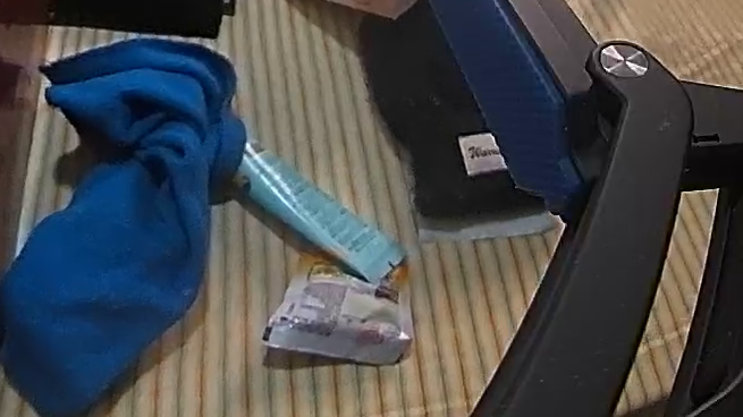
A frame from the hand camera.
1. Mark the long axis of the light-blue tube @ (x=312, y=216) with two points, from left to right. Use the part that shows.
(x=231, y=158) and (x=397, y=270)
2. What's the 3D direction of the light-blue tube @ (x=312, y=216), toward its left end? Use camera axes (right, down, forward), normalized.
[-0.82, -0.57, 0.08]
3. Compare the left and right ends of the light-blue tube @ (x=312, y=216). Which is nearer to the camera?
Right.
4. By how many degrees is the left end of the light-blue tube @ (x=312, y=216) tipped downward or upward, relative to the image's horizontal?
Up by 34 degrees.
